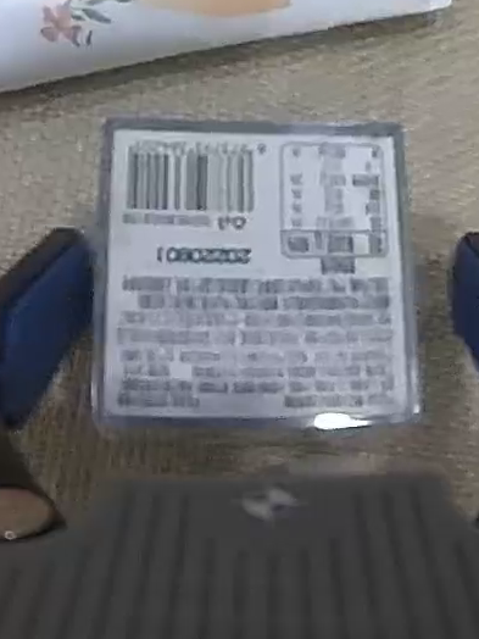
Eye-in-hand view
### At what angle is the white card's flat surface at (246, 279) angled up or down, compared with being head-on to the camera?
8 degrees up.

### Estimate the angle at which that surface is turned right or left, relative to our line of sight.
2 degrees right.

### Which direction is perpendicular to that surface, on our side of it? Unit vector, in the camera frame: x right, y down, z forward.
x=0.02, y=-0.10, z=-1.00

